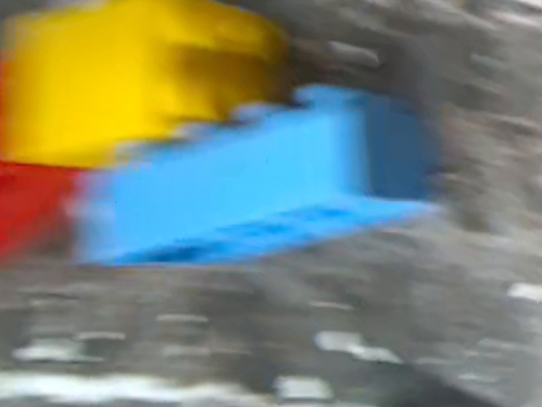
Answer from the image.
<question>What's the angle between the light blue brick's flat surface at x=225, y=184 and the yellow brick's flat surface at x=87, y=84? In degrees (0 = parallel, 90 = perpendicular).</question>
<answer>1°.</answer>
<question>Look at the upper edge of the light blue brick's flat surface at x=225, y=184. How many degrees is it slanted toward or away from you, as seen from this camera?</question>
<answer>5° away.</answer>
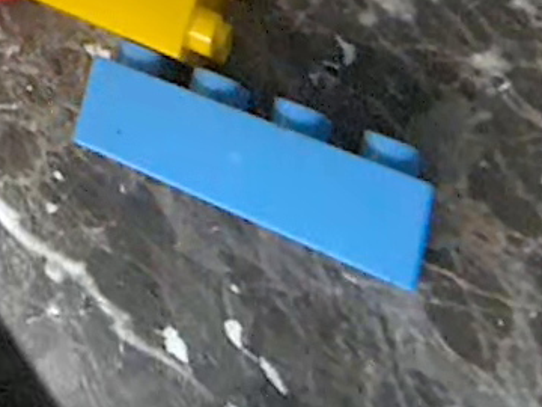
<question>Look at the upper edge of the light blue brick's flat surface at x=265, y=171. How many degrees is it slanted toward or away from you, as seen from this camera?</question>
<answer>0°.</answer>
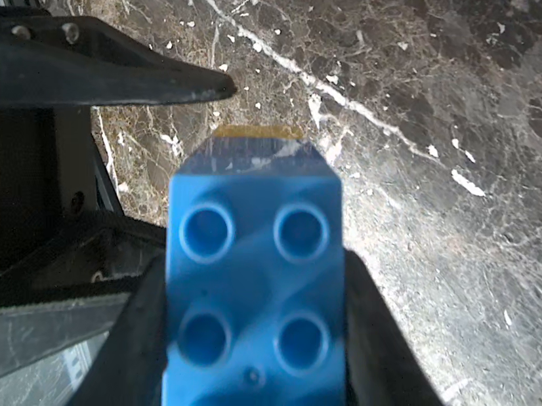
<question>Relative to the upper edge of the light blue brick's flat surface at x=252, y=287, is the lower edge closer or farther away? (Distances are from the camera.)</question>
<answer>Farther away.</answer>
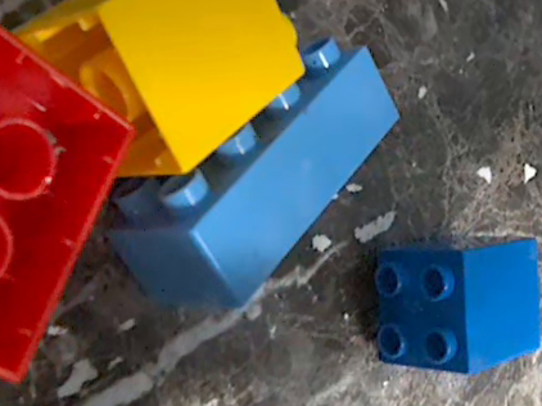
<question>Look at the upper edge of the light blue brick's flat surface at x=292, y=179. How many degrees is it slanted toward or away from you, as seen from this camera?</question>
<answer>2° away.</answer>
